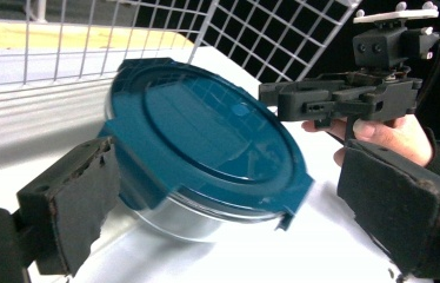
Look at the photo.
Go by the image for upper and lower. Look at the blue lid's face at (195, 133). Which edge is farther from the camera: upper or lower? upper
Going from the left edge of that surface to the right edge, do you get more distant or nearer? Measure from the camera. more distant
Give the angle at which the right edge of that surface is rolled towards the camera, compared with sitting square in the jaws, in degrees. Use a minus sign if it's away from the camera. -25
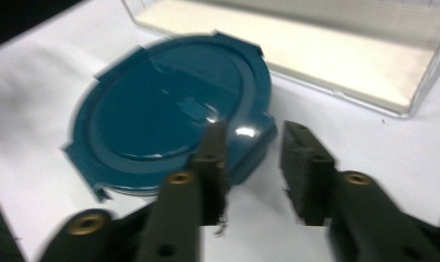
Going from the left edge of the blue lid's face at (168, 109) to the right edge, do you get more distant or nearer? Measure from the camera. nearer
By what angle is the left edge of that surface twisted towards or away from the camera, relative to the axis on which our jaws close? away by 10 degrees
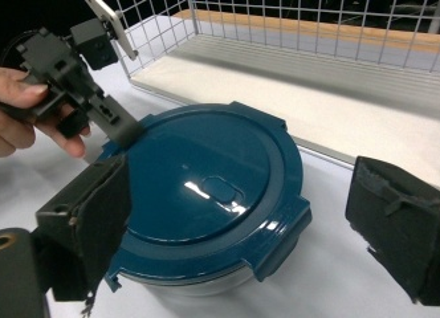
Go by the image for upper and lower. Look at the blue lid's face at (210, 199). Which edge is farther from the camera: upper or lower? upper
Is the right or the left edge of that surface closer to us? right
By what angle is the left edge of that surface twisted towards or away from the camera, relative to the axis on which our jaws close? away by 10 degrees
